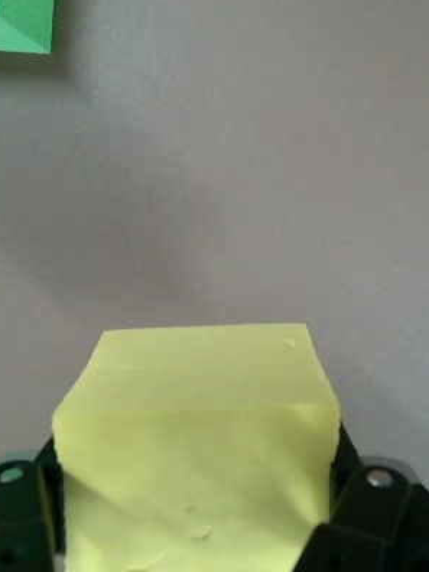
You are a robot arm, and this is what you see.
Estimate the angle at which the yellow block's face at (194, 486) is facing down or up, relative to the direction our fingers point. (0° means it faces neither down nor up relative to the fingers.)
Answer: down by 1°
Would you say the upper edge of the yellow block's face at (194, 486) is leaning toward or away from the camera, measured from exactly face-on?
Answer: toward the camera
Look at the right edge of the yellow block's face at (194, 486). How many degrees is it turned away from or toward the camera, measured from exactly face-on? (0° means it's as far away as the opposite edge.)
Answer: toward the camera by 2°
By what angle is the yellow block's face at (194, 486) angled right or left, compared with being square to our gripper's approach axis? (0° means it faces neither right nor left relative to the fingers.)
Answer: right by 2°
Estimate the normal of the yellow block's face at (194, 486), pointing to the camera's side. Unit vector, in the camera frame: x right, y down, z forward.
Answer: [-0.01, 0.20, -0.98]
